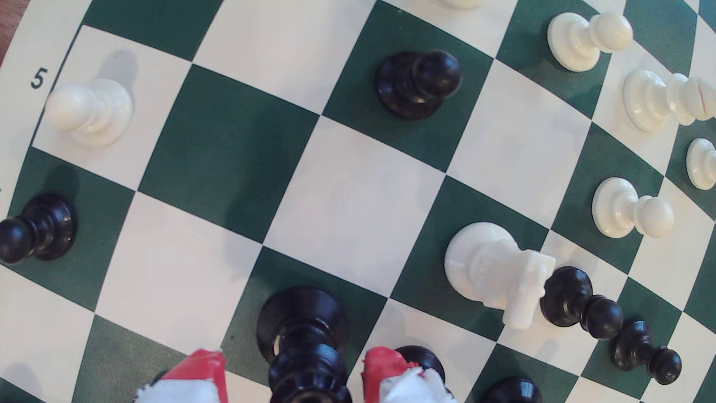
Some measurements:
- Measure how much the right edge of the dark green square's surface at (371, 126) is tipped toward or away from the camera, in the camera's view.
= away from the camera by 9°
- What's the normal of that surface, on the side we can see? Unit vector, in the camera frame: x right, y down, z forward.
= (0.13, 0.09, -0.99)
